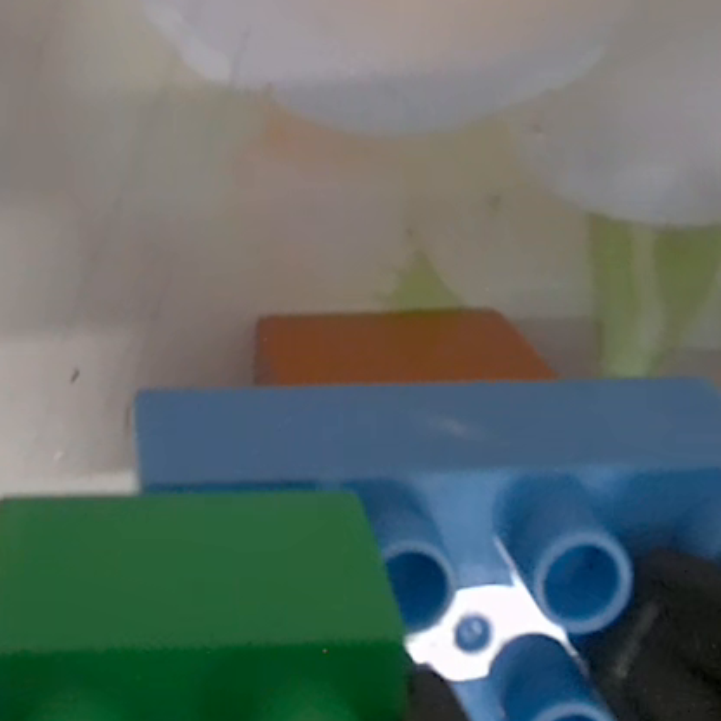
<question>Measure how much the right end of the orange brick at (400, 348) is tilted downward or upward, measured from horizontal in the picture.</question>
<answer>1° upward</answer>
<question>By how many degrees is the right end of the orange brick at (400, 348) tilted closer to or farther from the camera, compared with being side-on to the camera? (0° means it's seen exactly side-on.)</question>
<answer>17° farther from the camera</answer>
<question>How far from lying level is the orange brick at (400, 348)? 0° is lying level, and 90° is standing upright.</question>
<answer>0°</answer>
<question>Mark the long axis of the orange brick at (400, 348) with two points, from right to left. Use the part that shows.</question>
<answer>(551, 345) and (254, 350)</answer>
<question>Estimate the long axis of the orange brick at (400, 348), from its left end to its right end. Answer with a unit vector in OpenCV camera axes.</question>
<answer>x=0.97, y=-0.03, z=0.25</answer>
